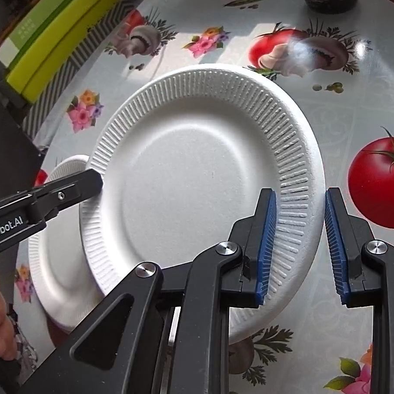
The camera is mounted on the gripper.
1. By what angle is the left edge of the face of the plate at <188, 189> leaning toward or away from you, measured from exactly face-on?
Away by 33 degrees
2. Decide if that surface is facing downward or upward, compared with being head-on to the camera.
Up
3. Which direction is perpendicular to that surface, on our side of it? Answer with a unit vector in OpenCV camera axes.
x=-0.50, y=-0.26, z=-0.82
